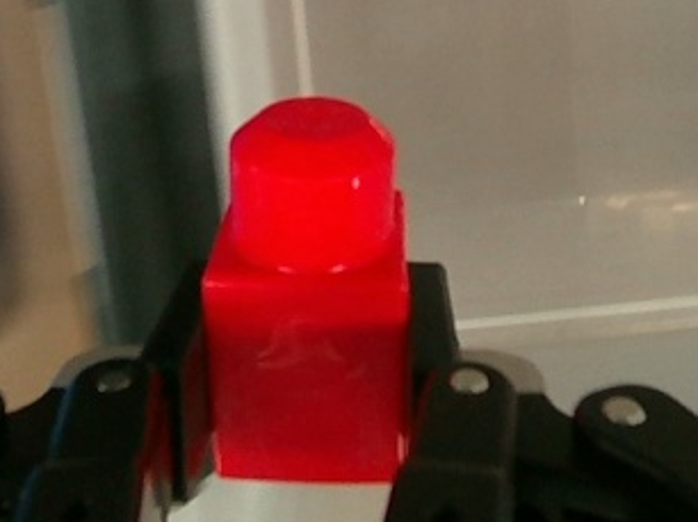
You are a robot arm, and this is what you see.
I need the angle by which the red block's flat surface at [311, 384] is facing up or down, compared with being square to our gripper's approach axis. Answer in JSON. {"direction": "down", "degrees": 5}
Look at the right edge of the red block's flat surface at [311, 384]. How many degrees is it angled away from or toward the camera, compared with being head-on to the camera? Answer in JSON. {"direction": "toward", "degrees": 10}
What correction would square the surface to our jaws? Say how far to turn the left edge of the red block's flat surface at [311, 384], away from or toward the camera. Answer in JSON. {"turn": "toward", "degrees": 6}
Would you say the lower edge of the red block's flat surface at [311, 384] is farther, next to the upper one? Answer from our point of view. yes
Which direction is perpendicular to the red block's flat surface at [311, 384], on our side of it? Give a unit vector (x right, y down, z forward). (-0.12, 0.42, -0.90)
